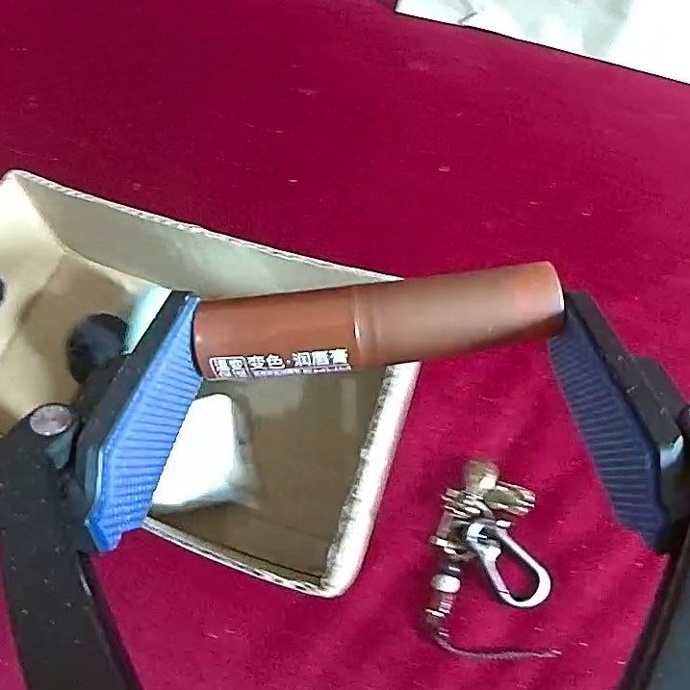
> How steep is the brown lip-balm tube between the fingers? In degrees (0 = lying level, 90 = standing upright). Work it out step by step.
Ends: left (x=193, y=341); right (x=563, y=298)
Axis, right to left (right, down, forward): (-0.99, 0.11, 0.02)
Up: (-0.11, -0.39, -0.91)
Result: 2°
